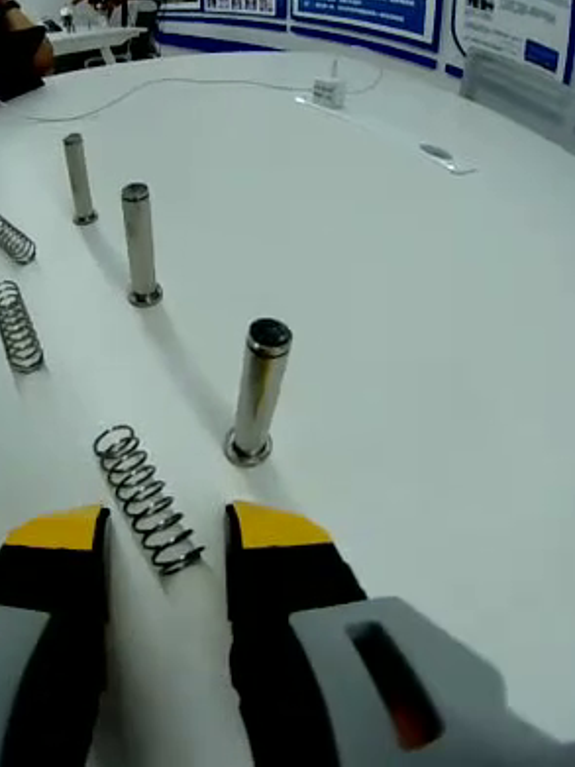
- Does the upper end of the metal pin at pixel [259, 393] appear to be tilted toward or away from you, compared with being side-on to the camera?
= toward me
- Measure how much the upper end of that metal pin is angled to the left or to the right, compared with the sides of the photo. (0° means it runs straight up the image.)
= 11° to the right
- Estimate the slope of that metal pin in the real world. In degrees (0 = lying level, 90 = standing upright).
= 89°
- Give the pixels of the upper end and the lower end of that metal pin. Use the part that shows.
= [271, 319] and [244, 466]
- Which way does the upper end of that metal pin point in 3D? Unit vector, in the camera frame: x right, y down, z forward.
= [0.15, -0.59, -0.79]
